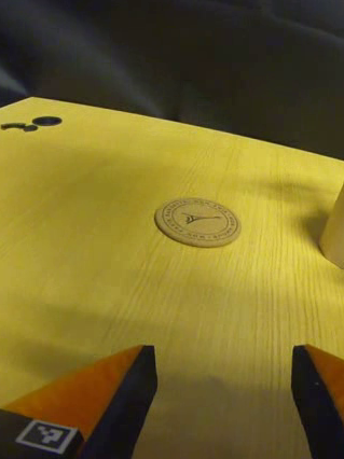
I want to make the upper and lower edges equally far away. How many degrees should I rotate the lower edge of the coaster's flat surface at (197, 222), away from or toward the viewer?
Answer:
Turn it 56 deg away from the viewer
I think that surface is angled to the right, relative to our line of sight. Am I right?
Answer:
Yep
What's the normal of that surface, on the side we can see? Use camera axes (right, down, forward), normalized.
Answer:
x=0.13, y=-0.80, z=-0.58
